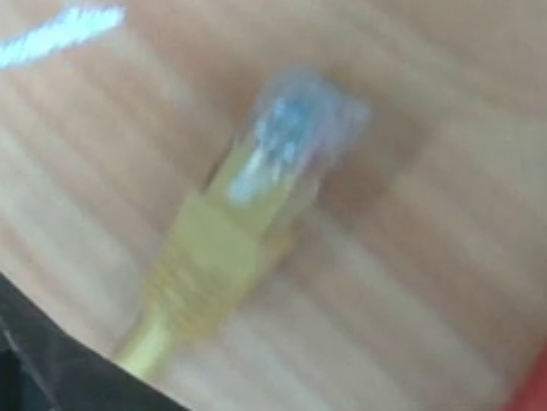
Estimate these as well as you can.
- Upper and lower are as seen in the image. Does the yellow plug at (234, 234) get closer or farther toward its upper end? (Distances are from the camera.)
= closer
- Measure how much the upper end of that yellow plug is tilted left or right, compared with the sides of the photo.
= 34 degrees right
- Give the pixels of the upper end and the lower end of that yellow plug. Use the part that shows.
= (333, 84) and (139, 377)
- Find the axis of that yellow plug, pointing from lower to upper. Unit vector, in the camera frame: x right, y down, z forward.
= (0.46, -0.72, -0.52)
